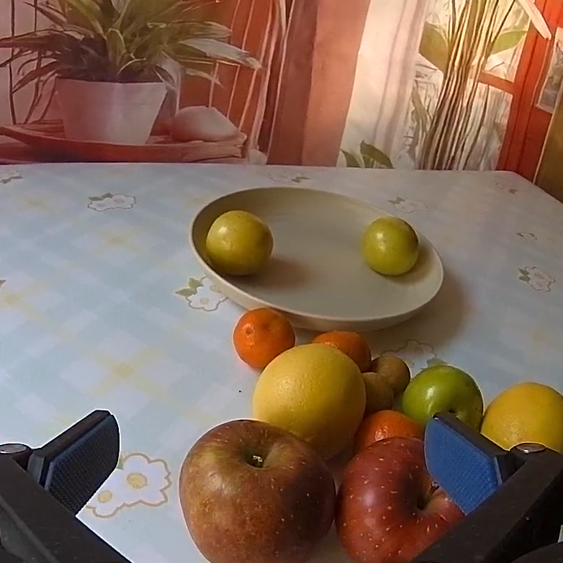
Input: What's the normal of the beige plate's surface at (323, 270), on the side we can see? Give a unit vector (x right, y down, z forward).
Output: (0.15, -0.81, -0.56)
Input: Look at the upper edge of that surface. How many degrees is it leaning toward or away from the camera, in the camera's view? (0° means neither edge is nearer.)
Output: Away by 57°
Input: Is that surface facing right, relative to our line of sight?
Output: Yes
